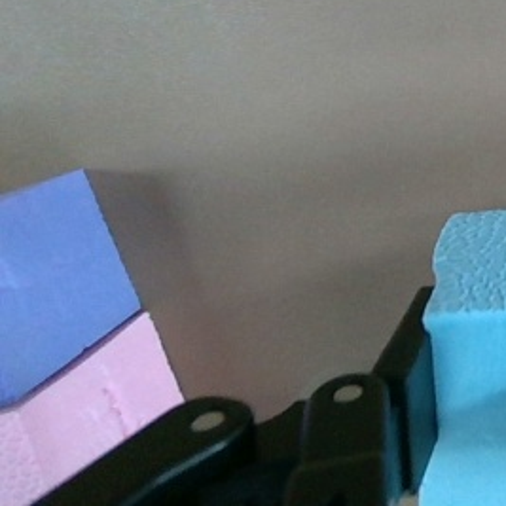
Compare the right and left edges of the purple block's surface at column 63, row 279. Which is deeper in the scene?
right
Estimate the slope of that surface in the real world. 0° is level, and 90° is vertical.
89 deg
